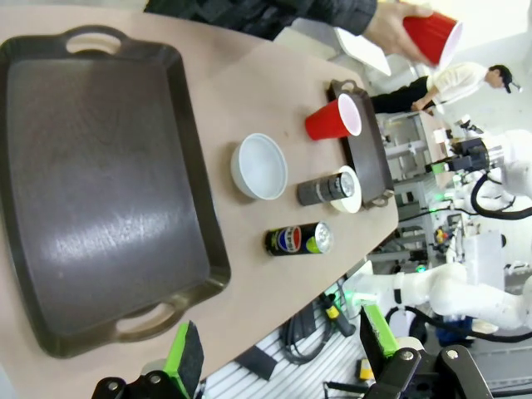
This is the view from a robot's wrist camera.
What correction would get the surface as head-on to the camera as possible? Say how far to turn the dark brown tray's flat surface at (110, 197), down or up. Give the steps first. Normal (right, down, forward): x=0.72, y=-0.17, z=-0.67
Result: turn it 11° down
